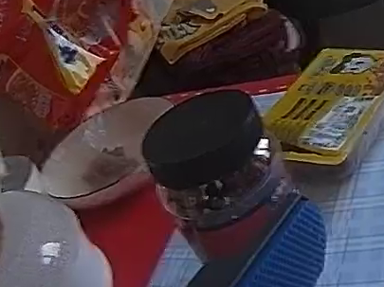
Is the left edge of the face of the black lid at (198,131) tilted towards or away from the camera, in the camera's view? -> away from the camera
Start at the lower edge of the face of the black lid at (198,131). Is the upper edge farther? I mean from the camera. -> yes
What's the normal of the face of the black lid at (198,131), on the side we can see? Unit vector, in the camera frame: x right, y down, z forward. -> [-0.40, -0.79, -0.46]
